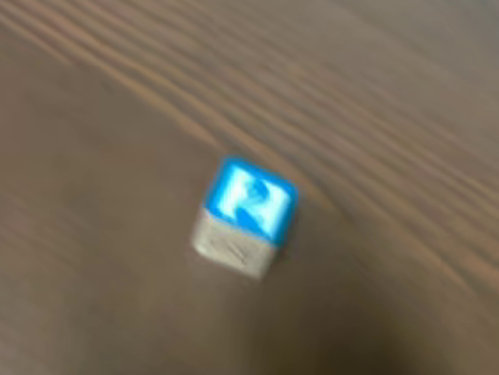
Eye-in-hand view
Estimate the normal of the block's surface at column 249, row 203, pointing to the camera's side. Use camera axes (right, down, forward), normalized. [0.22, -0.53, -0.82]
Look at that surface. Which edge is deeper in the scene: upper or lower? Upper.
